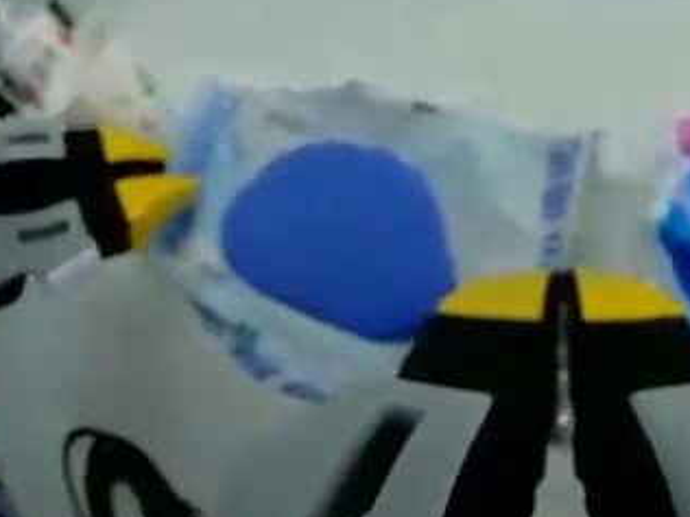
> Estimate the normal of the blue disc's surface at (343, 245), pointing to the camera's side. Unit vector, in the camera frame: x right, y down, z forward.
x=-0.51, y=-0.22, z=-0.83
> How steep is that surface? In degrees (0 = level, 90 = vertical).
5°.
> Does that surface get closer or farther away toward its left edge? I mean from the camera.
Farther away.
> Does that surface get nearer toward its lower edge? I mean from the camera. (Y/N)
Y
